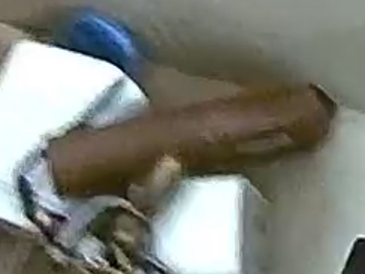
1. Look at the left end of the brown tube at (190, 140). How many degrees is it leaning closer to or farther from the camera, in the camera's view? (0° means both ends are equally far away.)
9 deg closer to the camera
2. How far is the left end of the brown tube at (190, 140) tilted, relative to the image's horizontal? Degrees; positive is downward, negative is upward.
11
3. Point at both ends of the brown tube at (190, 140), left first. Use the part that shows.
(46, 168) and (336, 112)
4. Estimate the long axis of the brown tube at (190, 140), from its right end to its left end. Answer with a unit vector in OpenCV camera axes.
(-0.97, 0.19, -0.15)
